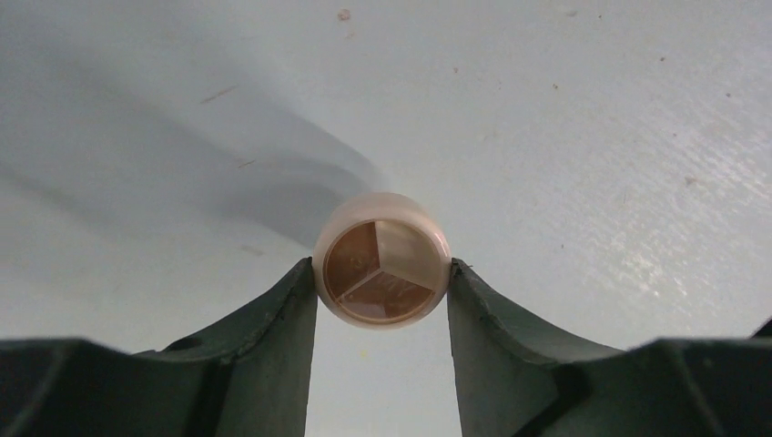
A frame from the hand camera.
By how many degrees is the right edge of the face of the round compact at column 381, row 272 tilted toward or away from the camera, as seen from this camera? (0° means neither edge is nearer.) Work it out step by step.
Normal (right, down, forward): x=0.00, y=0.16, z=-0.99
Result: 0°.
